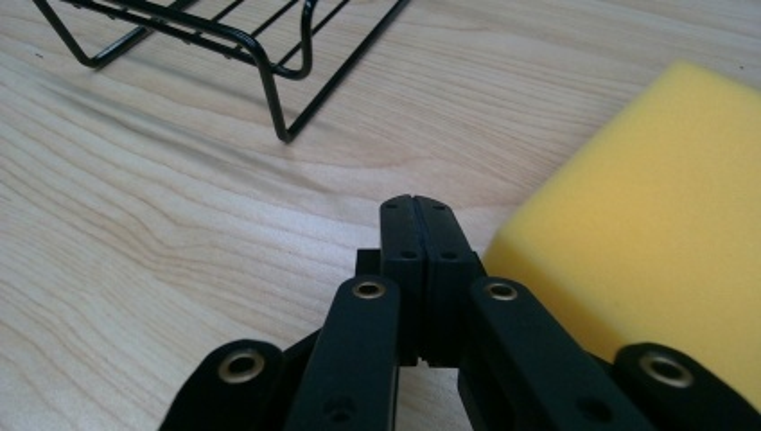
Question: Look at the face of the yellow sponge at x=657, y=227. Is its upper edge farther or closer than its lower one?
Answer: farther

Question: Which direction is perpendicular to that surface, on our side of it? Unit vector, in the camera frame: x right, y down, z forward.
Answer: [0.00, -0.54, -0.84]

